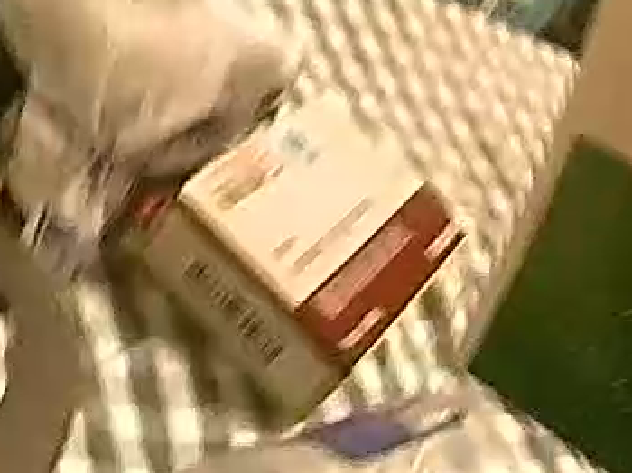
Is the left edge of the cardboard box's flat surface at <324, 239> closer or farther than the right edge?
Closer
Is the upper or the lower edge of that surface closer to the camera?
The lower edge
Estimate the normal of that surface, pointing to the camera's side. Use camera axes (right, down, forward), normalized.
x=0.45, y=-0.58, z=-0.68
